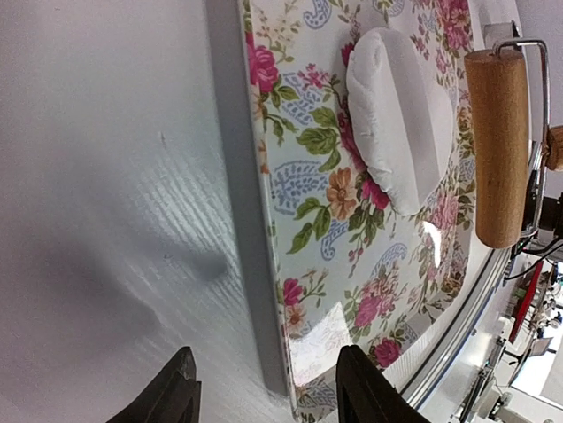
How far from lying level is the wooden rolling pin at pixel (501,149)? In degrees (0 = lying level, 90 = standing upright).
1°
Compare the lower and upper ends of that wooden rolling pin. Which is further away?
Lower
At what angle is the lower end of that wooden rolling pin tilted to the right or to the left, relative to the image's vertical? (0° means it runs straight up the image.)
Right by 1°
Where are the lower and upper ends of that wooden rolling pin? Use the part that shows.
(495,248) and (492,49)
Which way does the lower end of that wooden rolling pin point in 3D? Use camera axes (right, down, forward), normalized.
[0.31, 0.84, 0.46]
